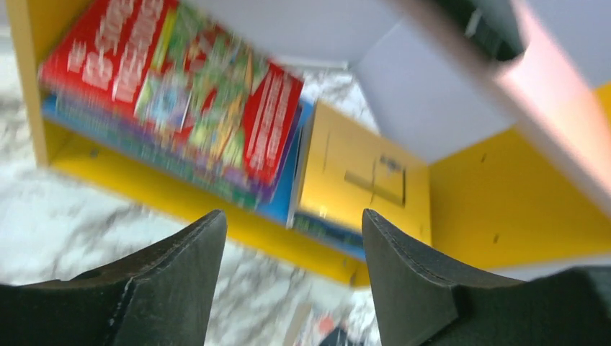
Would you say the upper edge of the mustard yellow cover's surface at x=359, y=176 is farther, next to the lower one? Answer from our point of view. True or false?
true
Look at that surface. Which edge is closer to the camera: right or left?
the left edge
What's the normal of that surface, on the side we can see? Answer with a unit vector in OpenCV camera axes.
[0.55, -0.33, -0.77]
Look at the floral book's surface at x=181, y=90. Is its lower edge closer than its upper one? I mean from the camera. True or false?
true
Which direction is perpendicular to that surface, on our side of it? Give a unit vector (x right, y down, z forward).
[0.53, -0.23, -0.82]
